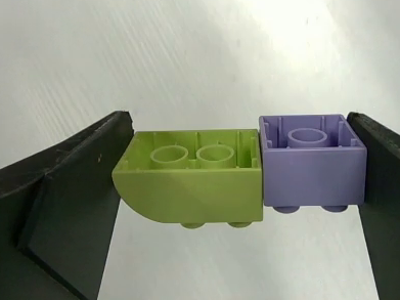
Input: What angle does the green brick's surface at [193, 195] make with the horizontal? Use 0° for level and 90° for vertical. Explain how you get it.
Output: Normal (right, down, forward): [-0.11, 0.54, -0.84]
Up: [-0.08, 0.03, -1.00]
Result: 31 degrees.
